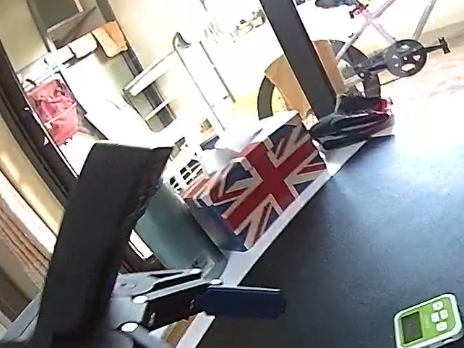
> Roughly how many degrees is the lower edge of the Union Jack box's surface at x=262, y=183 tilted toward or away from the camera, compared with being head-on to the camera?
0 deg
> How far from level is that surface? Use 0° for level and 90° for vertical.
89 deg
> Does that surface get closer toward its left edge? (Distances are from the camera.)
yes
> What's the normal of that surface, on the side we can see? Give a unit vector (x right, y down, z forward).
[0.44, -0.03, -0.90]
